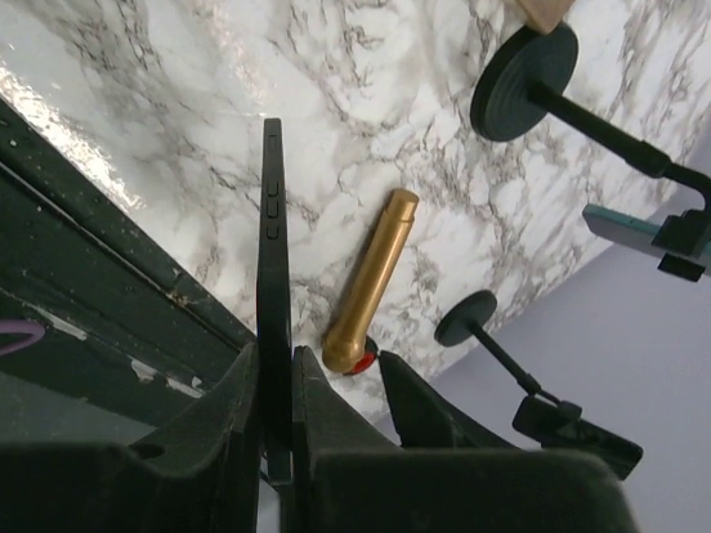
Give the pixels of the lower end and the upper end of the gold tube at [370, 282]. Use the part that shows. [333, 371] and [407, 190]
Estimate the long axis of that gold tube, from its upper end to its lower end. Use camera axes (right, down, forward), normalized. (-0.30, 0.79, 0.53)
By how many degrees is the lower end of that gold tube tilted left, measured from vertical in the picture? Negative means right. 22
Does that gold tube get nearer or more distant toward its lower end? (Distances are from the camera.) more distant
